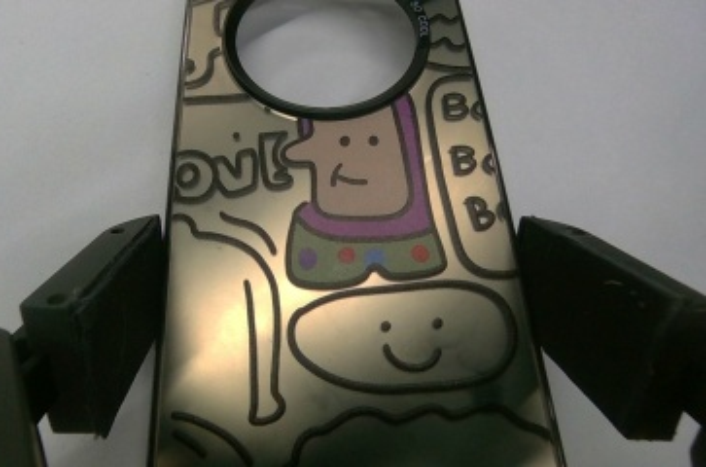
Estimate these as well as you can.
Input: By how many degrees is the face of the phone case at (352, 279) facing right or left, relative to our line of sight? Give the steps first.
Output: Normal (right, down, forward): (0.11, -0.34, -0.93)
Result: 7 degrees right
